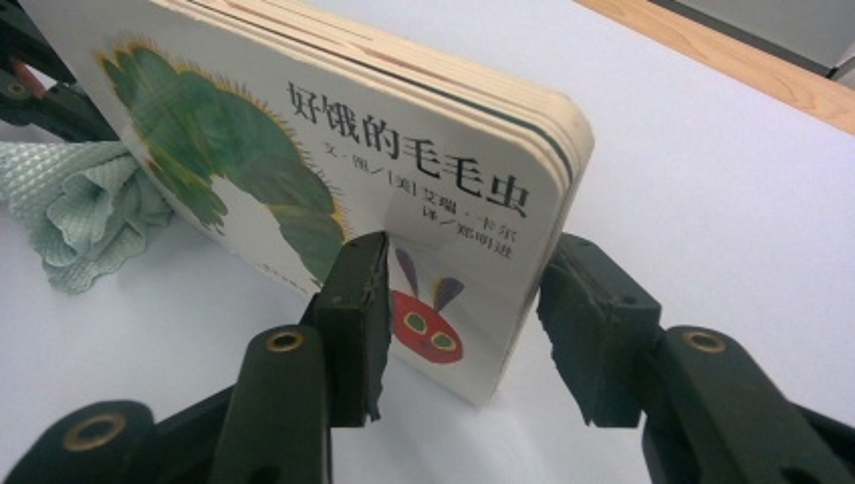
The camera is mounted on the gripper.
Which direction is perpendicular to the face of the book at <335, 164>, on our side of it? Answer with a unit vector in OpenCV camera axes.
[-0.54, 0.65, -0.54]
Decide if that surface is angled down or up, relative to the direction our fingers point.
down
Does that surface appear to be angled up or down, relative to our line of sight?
down
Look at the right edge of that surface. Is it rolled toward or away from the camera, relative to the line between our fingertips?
toward
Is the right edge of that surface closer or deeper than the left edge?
closer
